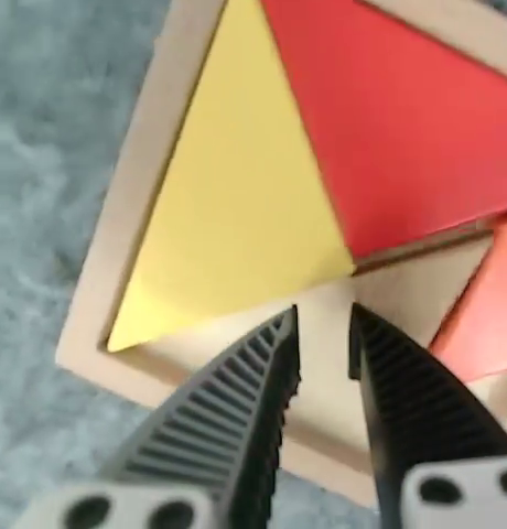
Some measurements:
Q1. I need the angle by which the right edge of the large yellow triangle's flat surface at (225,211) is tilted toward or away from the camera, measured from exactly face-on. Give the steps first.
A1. Normal (right, down, forward): x=-0.25, y=0.36, z=-0.90
Result: Toward by 18 deg.

